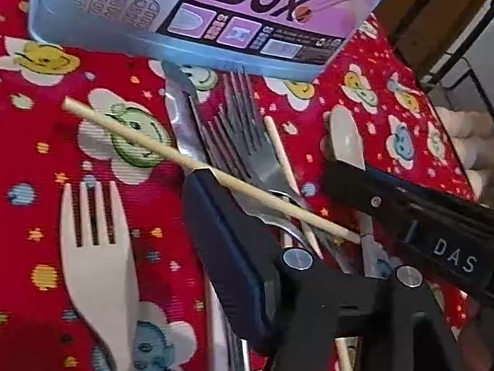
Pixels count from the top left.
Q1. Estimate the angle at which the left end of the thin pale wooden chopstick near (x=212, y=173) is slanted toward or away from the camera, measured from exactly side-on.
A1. toward the camera by 28°

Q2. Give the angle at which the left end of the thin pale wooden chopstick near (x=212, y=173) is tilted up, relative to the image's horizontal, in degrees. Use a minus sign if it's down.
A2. 25

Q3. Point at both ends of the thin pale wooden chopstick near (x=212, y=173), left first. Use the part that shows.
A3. (x=62, y=102) and (x=360, y=240)

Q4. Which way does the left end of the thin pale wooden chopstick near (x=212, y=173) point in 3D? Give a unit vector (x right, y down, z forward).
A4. [-0.79, -0.37, -0.48]

